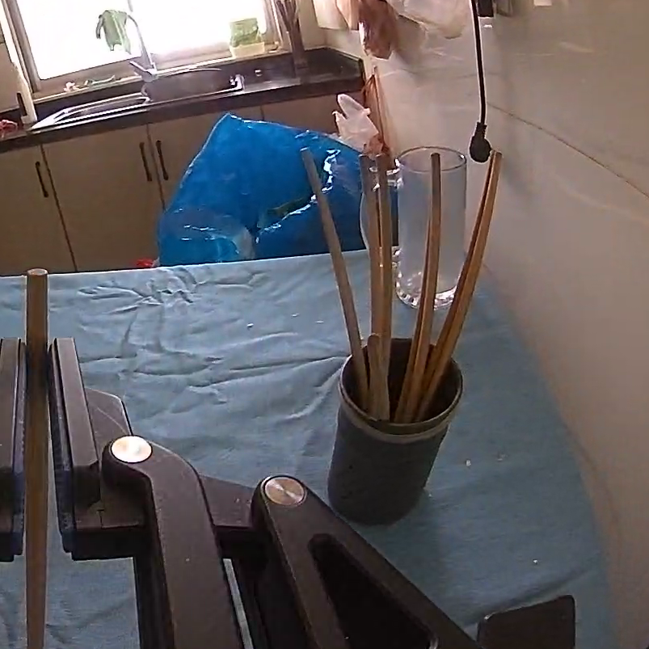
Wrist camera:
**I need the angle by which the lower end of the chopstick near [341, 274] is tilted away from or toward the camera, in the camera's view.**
away by 17 deg

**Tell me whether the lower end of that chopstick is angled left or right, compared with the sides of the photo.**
right

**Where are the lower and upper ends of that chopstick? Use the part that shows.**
[365, 403] and [303, 148]

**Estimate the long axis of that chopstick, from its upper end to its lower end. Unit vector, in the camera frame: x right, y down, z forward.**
[0.24, 0.91, 0.35]

